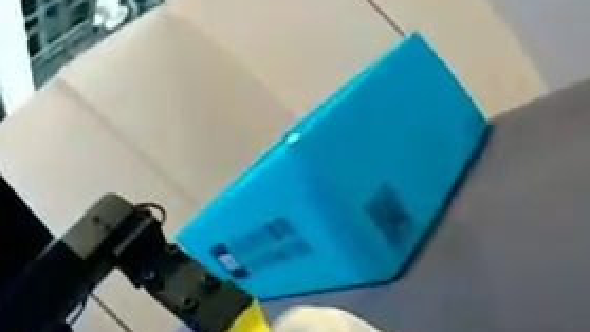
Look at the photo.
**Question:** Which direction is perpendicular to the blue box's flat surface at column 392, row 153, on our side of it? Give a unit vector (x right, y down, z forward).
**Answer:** (0.51, -0.34, -0.79)

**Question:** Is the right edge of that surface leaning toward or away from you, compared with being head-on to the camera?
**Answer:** away

